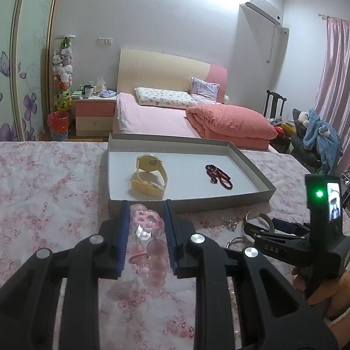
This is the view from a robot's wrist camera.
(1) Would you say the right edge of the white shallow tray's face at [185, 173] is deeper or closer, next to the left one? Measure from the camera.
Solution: Deeper.
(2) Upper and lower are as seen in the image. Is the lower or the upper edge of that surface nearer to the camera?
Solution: Lower.
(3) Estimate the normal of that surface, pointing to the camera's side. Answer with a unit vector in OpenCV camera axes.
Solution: (0.23, -0.78, -0.58)
